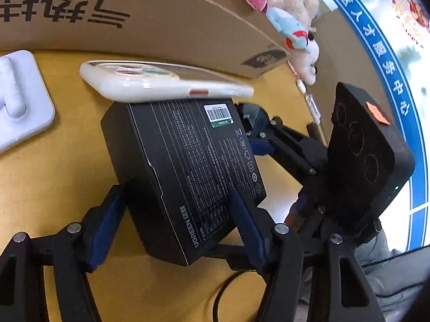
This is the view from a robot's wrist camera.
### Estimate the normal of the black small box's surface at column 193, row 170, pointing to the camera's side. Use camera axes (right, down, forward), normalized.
x=0.69, y=-0.19, z=-0.70

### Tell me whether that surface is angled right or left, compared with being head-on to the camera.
Right

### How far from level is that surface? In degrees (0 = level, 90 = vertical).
4 degrees

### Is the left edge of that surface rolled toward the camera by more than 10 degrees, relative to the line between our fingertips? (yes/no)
Yes

